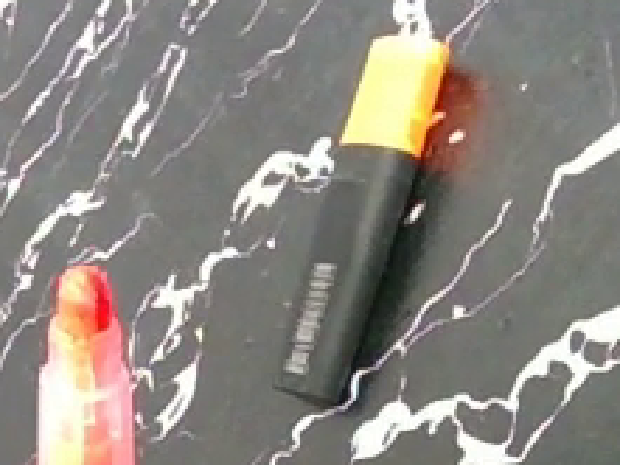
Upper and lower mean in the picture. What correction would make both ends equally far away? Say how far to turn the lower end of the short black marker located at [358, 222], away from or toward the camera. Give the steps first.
Ends: lower [302, 398]; upper [418, 35]
Axis, upper to lower (right, down, forward): [-0.29, 0.94, -0.16]
Result: Turn it away from the camera by 10°.
